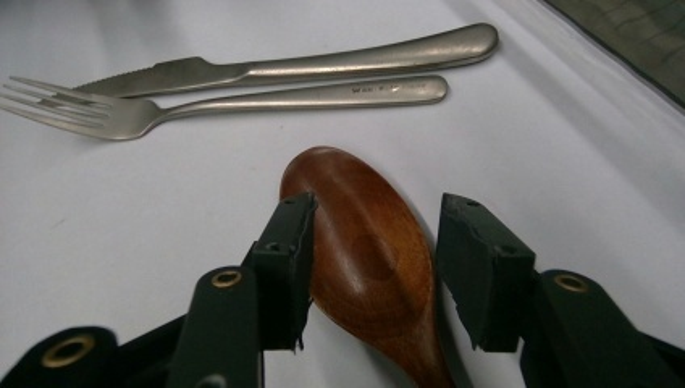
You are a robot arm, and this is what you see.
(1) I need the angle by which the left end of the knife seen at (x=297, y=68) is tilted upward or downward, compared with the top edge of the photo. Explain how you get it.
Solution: Ends: left (x=76, y=89); right (x=497, y=50)
Result: downward by 5°
